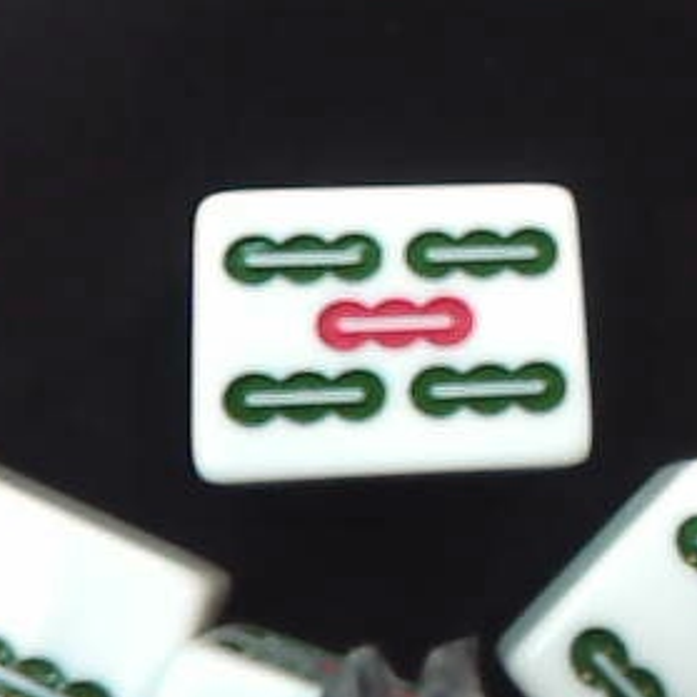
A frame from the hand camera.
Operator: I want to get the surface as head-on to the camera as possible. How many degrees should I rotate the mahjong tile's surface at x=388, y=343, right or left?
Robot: Turn it right by 1°.
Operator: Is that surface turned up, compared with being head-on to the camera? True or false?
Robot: True.
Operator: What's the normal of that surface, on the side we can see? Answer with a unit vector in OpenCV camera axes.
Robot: [-0.06, -0.16, -0.99]
